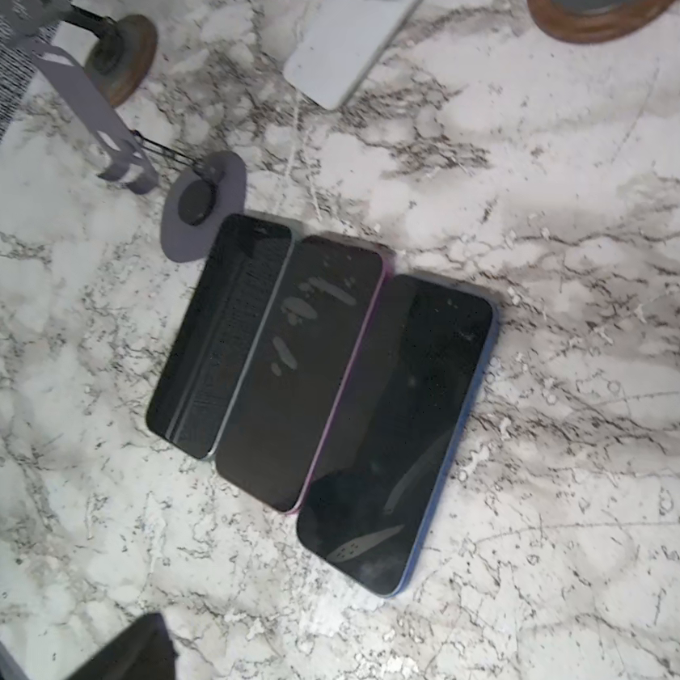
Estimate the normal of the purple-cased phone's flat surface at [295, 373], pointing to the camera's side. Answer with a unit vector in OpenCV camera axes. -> (-0.56, -0.25, -0.79)
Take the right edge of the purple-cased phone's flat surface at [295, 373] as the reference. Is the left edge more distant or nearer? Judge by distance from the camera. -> more distant
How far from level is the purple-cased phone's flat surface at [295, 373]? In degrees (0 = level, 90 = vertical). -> 1 degree
